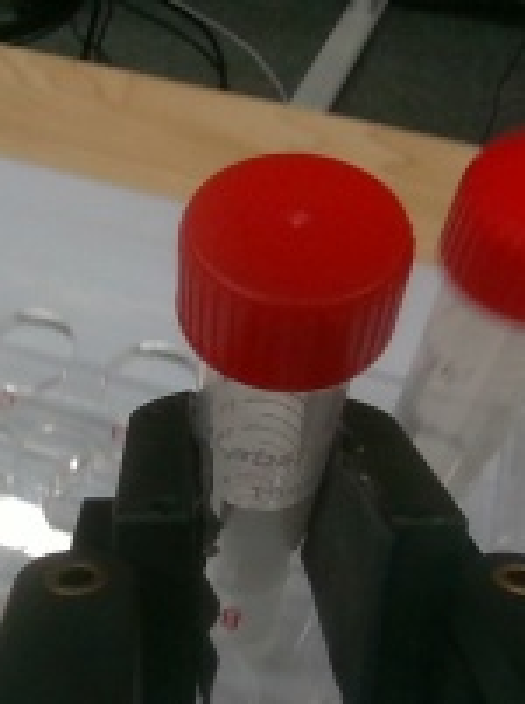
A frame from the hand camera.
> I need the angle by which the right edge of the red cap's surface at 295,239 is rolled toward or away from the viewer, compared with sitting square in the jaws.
Away by 1°
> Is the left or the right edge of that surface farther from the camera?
Right
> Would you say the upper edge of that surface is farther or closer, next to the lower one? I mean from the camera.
Farther
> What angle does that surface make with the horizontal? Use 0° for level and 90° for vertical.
5°
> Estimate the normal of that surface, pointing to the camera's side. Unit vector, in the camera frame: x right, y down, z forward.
[0.11, -0.57, -0.82]
